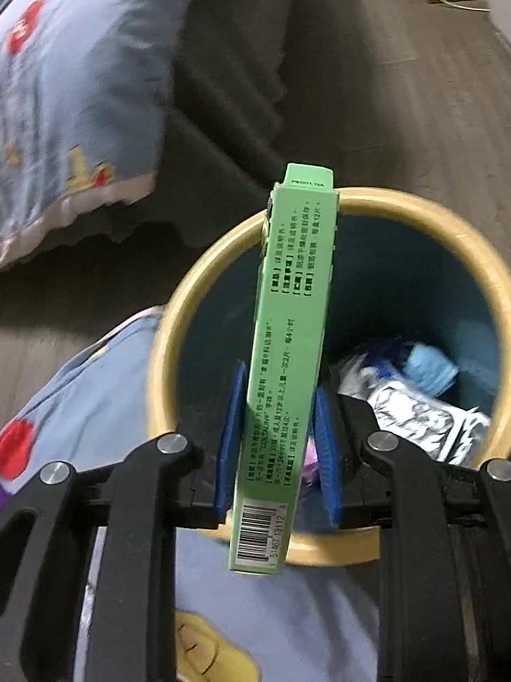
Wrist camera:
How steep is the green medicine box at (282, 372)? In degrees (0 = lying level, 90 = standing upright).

27 degrees.

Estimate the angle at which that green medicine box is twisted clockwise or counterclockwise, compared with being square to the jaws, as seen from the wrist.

8 degrees clockwise.

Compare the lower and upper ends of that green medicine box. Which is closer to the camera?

The upper end.

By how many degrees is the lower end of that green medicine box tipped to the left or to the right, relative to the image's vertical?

8 degrees to the left.

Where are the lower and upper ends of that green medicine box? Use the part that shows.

(251, 574) and (310, 165)

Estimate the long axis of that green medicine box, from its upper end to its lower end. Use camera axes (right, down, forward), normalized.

(-0.13, 0.97, 0.19)

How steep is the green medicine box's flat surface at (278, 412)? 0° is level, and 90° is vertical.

39 degrees.

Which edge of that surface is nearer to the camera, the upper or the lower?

The upper edge.

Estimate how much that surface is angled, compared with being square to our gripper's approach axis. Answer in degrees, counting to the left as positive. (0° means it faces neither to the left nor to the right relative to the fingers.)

-1

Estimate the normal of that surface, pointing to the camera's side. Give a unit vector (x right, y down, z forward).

(-0.03, 0.19, -0.98)

